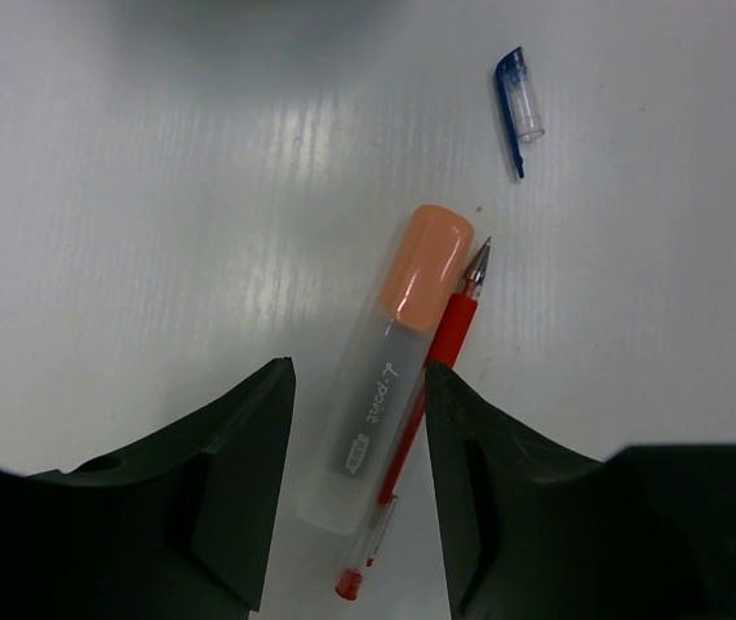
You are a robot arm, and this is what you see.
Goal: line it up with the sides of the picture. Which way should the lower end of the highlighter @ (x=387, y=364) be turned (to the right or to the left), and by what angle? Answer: turn it right by 22°
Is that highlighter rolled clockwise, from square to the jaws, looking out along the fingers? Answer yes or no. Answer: yes
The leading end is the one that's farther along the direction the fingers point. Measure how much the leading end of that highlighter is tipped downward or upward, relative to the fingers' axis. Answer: up by 42°
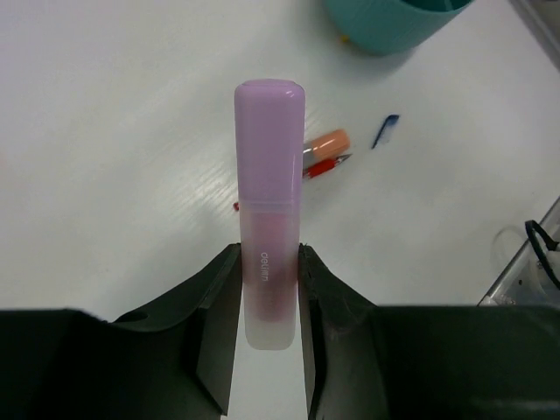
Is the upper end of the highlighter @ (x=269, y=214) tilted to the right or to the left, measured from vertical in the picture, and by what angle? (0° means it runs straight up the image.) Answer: right by 1°
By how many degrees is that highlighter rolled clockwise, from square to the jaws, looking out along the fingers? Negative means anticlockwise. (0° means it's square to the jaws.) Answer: 3
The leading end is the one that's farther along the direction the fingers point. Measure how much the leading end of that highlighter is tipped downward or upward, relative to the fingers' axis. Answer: up by 66°
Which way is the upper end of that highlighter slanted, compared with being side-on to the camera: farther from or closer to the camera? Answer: closer
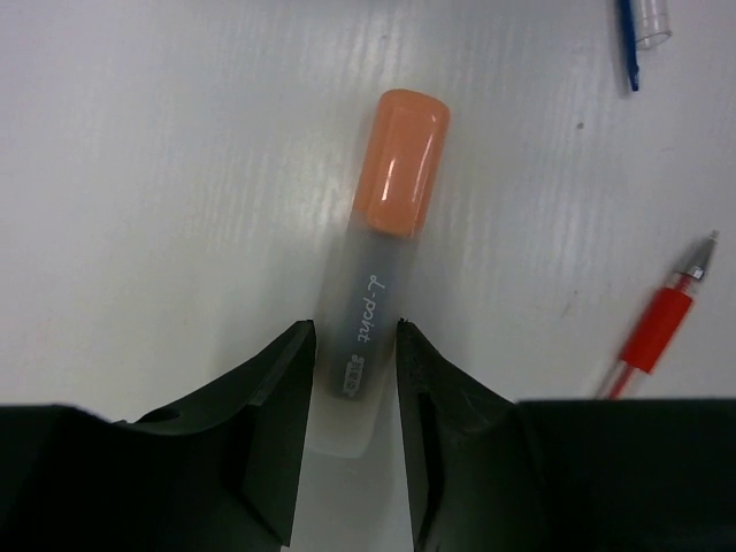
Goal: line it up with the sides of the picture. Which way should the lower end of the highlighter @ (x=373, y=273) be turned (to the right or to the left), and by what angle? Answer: turn it right by 13°
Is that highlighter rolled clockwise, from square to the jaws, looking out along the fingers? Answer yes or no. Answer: yes
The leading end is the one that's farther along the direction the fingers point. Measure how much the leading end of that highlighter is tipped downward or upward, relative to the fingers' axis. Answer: up by 49°
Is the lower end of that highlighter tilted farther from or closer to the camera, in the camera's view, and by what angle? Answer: farther by 10°
